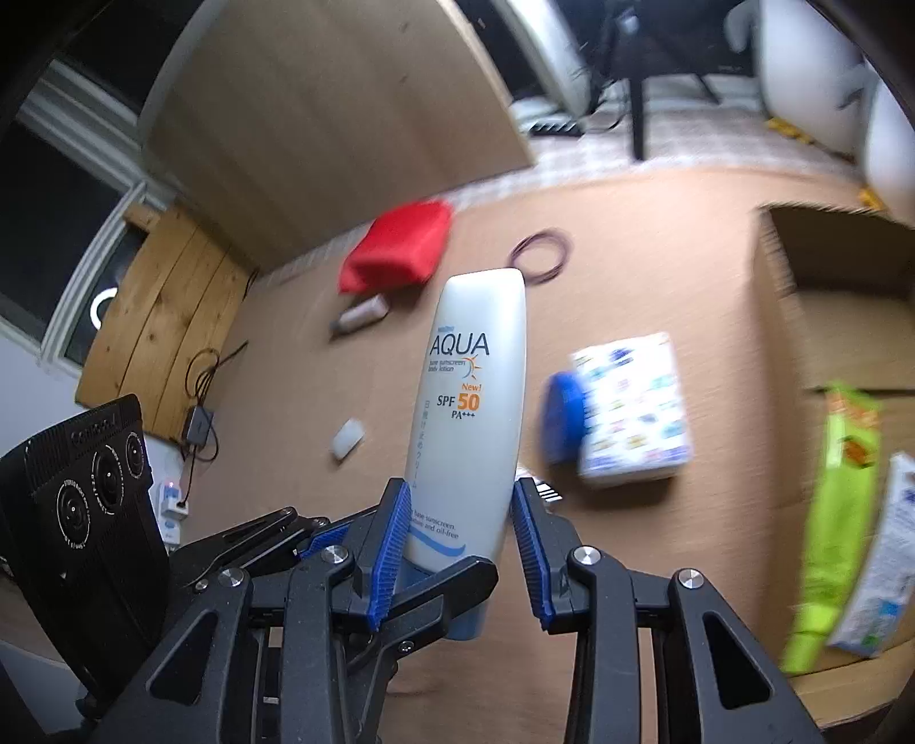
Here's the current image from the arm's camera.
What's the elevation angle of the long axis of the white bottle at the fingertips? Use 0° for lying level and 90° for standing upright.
11°
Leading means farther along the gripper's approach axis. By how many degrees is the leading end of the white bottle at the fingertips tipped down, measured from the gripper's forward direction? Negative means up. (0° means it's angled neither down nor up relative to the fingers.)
-68
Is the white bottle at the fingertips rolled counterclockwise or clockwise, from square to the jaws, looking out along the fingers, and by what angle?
7° clockwise
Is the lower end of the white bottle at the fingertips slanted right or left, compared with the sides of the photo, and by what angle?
6° left
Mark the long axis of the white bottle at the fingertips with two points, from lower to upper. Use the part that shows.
(447, 589) and (483, 265)
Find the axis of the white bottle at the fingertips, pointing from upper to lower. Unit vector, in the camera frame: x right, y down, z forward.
x=-0.11, y=0.97, z=-0.19
